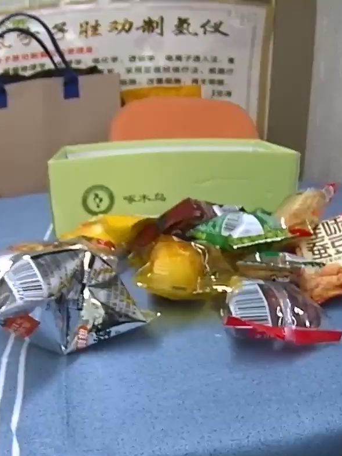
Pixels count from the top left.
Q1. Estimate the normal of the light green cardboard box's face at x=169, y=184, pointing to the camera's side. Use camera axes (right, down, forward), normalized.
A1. [0.12, 0.28, -0.95]

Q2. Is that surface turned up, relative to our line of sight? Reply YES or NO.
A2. NO

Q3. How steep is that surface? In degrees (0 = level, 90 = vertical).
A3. 88 degrees

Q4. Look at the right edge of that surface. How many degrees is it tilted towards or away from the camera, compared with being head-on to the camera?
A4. 7 degrees away

